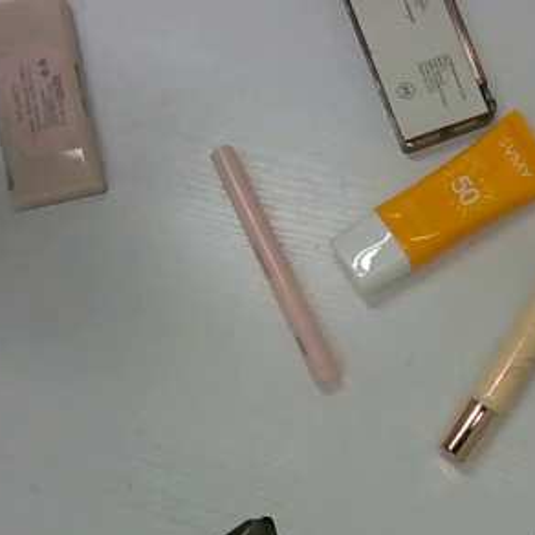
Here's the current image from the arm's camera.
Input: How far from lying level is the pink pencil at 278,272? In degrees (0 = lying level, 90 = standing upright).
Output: 0 deg
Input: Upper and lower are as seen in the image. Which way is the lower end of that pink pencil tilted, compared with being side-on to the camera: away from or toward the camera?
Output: toward
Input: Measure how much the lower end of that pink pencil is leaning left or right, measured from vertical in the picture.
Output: right by 25 deg
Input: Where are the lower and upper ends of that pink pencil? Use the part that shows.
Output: 333,387 and 219,147
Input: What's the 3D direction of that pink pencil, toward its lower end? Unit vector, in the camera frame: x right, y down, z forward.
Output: [0.40, 0.86, -0.33]
